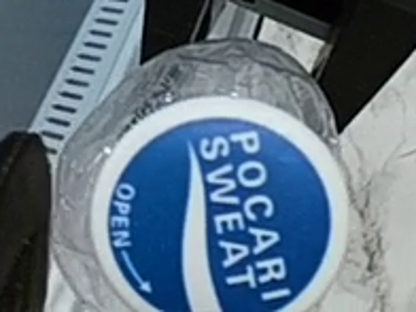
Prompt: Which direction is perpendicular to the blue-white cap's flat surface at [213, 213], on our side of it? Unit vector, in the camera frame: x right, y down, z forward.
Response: (0.06, 0.07, -1.00)

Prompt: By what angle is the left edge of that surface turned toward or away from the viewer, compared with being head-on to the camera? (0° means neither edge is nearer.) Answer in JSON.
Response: {"direction": "toward", "degrees": 4}

